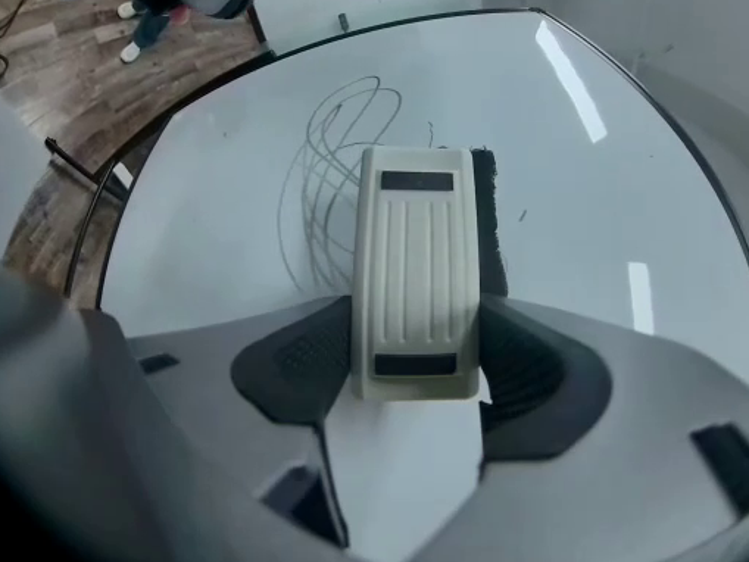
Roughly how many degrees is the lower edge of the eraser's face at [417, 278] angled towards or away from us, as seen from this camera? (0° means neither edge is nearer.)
5° away
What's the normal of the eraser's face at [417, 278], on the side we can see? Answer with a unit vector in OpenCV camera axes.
x=-0.13, y=0.09, z=-0.99
